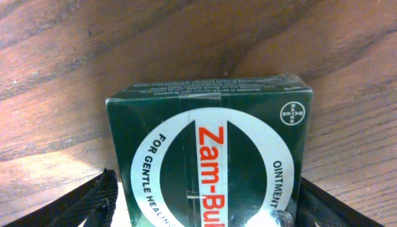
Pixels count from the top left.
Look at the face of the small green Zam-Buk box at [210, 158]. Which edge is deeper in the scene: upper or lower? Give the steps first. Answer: Normal (right, down, forward): (-0.04, 0.32, -0.95)
Result: The lower edge.
